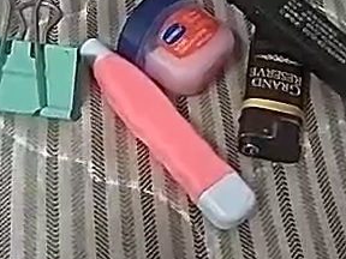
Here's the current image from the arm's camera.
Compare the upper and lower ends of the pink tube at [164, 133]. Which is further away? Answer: the upper end
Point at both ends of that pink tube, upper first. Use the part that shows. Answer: [85, 43] and [245, 222]
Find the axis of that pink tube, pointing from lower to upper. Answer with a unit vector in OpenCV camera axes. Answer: x=-0.62, y=-0.70, z=0.36
